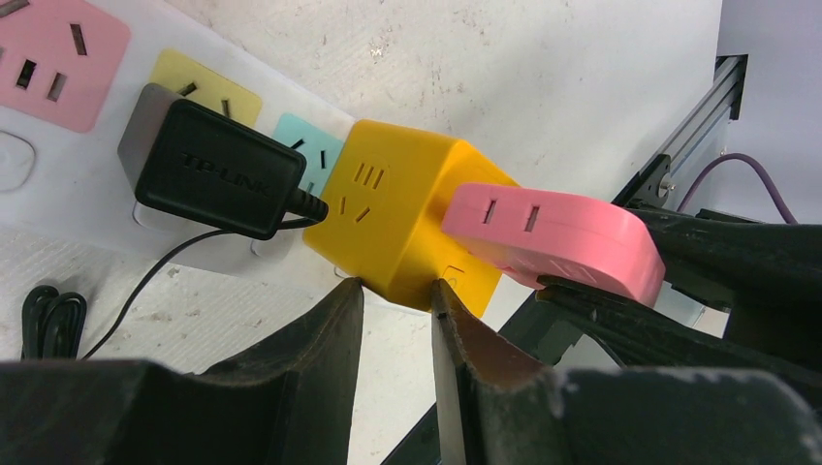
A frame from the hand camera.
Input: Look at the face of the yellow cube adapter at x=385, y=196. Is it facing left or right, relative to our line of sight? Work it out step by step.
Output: Normal (right, down, forward): (-0.59, -0.27, -0.76)
Result: left
